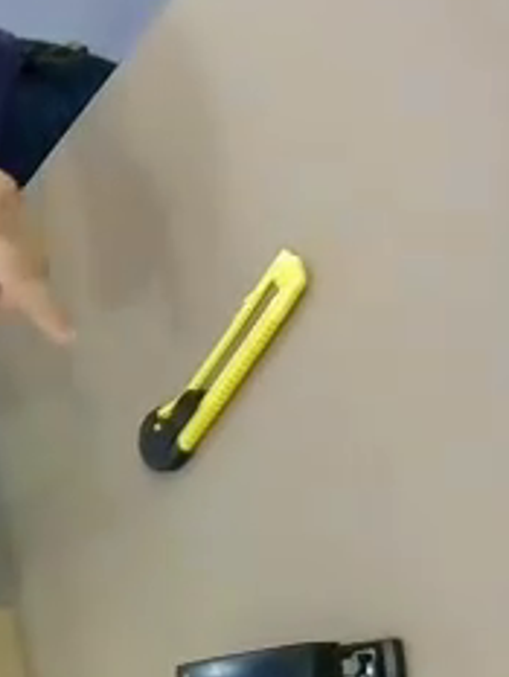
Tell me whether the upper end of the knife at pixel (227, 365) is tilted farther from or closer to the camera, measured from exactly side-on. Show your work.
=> Ends: upper (303, 260); lower (149, 469)
Axis, lower to upper (right, down, forward): (0.57, -0.76, -0.32)
Result: Closer to the camera
